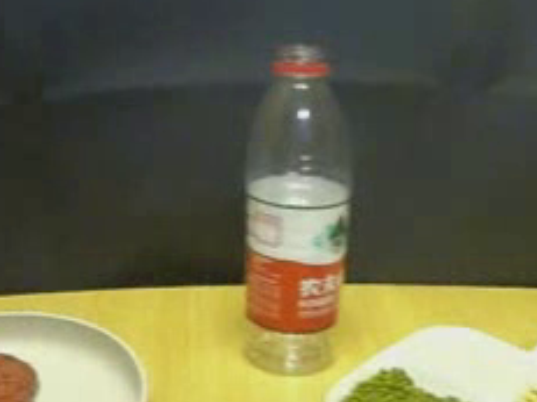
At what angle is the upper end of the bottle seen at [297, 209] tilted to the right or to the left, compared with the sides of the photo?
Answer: To the right by 2 degrees
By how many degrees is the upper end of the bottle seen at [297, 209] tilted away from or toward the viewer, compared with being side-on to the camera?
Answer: Toward the viewer by 10 degrees
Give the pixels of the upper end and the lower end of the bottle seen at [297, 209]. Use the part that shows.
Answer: [298, 45] and [288, 373]
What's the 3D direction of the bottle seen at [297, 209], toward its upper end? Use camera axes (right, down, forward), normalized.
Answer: (0.03, -0.99, -0.15)
